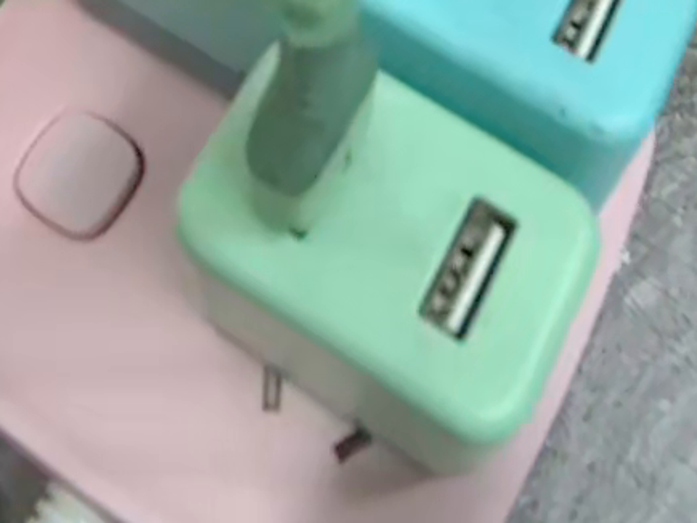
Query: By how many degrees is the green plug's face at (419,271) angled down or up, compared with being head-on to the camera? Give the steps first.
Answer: Normal (right, down, forward): x=0.02, y=-0.21, z=-0.98
Result: up by 11°
